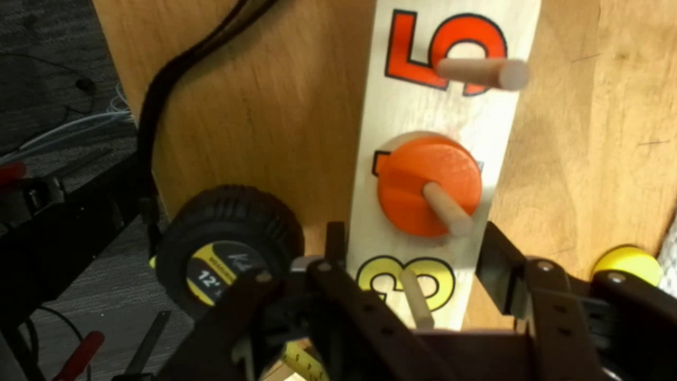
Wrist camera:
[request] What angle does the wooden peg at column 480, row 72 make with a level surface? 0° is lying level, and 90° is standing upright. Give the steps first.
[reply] Ends: left column 435, row 68; right column 528, row 77
Axis, right to left (right, down, forward): [-0.05, -0.32, 0.94]
Up: [0.10, 0.34, -0.93]
Result: 87 degrees
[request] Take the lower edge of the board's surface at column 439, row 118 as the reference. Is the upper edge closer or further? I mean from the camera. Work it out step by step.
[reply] Normal (right, down, forward): [0.00, 0.33, -0.94]
Result: closer
